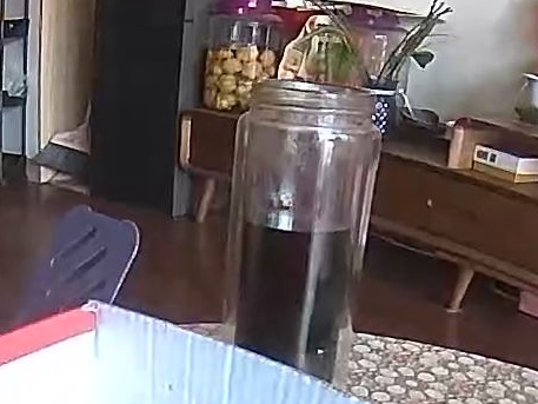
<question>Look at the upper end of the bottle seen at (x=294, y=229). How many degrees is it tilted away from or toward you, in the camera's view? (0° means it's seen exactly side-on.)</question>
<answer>toward by 16 degrees</answer>
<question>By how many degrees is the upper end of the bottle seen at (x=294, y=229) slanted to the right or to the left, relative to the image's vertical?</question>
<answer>right by 6 degrees</answer>
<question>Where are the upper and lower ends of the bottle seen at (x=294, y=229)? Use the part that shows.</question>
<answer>(x=311, y=81) and (x=279, y=379)</answer>
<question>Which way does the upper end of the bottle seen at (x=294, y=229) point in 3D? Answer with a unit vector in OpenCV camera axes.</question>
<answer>[0.08, -0.97, -0.24]</answer>
